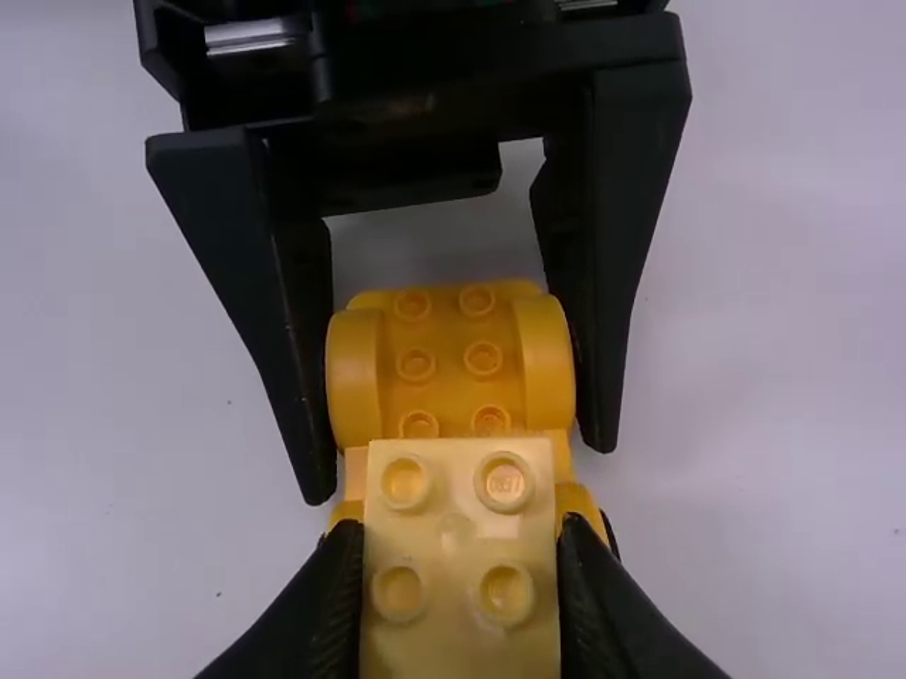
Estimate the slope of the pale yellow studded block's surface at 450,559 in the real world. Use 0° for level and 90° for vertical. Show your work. Normal (right, down, forward): [-0.07, -0.44, -0.90]
Up: [-0.04, -0.44, -0.90]
Result: 2°
